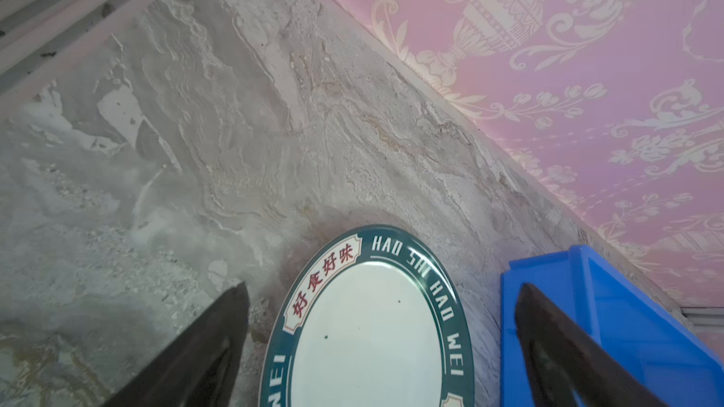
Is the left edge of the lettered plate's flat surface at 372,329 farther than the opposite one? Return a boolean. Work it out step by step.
Normal (right, down, forward): (0.53, -0.15, -0.83)
Result: false
